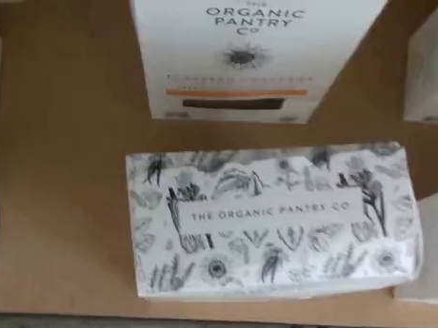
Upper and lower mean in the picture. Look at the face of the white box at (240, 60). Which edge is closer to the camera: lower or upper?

The upper edge

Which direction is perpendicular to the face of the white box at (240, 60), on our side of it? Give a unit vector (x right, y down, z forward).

[-0.02, 0.97, -0.26]

